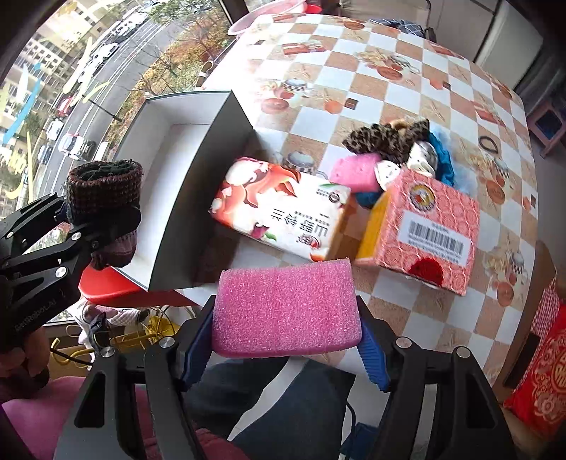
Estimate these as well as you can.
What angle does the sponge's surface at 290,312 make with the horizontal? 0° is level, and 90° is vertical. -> 27 degrees
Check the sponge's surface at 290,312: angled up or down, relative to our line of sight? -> Up
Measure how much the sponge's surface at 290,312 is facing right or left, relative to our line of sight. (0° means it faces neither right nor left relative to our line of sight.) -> 4 degrees left
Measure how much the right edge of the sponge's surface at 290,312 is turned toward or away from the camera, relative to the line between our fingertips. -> 5 degrees toward the camera
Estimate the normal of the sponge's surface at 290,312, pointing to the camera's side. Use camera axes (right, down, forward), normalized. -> x=-0.10, y=-0.59, z=-0.80
